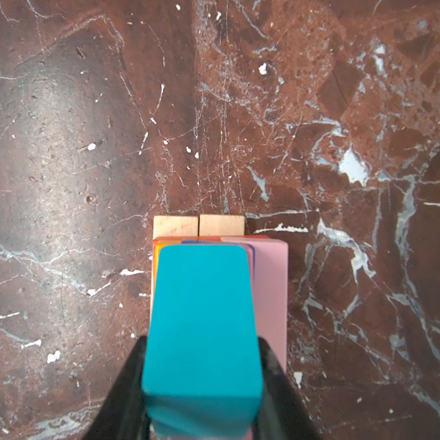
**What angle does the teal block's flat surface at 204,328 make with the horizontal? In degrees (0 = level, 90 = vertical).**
48°

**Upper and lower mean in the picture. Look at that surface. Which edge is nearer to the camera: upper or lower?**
The lower edge

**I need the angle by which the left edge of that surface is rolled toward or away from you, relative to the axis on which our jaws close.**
0°

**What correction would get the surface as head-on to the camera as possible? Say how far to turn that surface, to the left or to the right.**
Turn it to the left by 1°

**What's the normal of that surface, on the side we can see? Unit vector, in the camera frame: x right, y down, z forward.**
x=0.05, y=-0.70, z=-0.71

